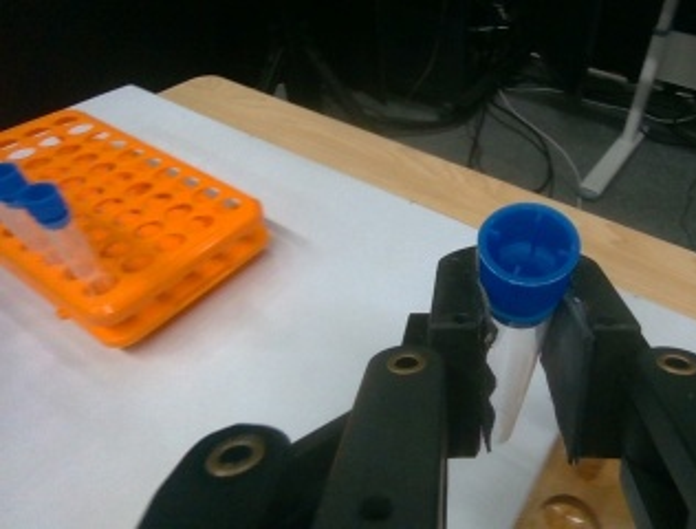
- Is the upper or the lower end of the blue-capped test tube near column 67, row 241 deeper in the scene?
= the lower end
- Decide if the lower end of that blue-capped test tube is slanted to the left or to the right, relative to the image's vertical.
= to the right
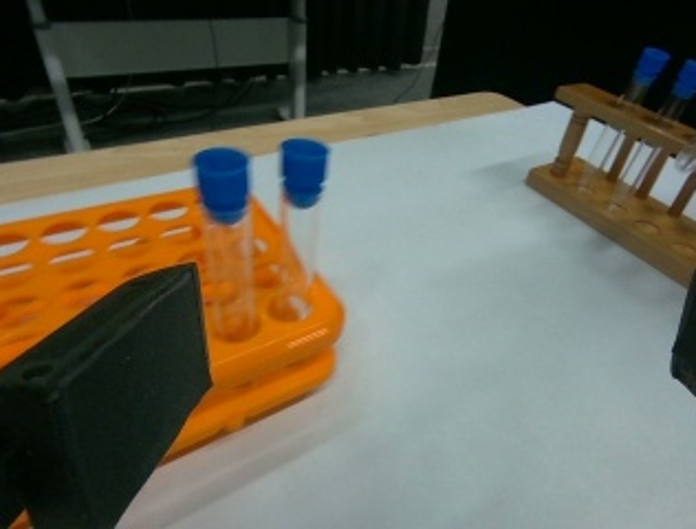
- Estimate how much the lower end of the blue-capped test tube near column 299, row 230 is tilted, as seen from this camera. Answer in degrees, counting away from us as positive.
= 36
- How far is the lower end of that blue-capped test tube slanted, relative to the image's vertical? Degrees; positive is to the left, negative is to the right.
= 3
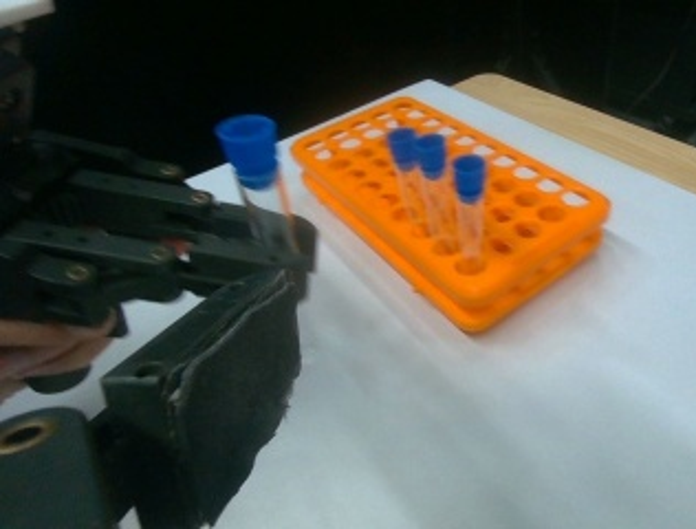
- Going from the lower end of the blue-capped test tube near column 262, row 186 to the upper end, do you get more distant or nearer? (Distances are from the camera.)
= nearer
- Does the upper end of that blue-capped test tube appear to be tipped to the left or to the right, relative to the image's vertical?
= to the left
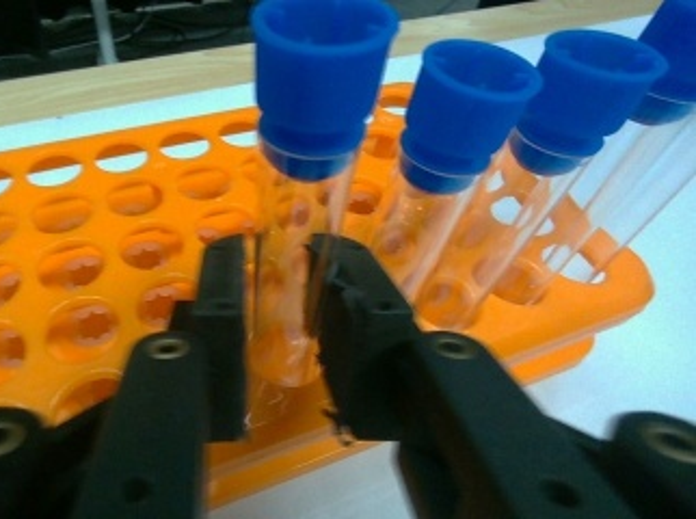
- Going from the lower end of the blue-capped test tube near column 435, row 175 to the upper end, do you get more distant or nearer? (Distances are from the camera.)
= nearer
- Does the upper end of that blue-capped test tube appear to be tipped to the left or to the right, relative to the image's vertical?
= to the right
